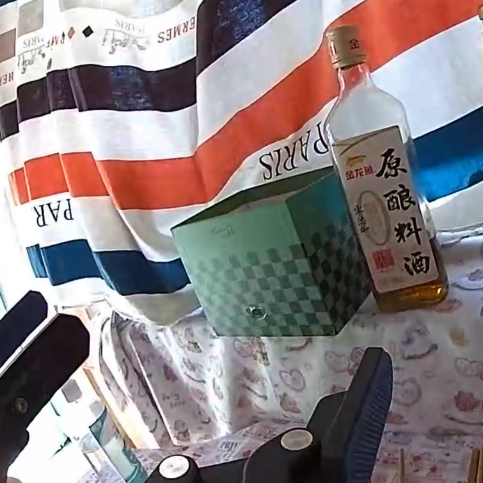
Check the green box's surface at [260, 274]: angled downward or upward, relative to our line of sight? Downward.
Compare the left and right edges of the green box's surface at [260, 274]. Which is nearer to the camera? The right edge.
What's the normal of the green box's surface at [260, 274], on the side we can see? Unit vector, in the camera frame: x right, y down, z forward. (-0.61, 0.41, -0.68)
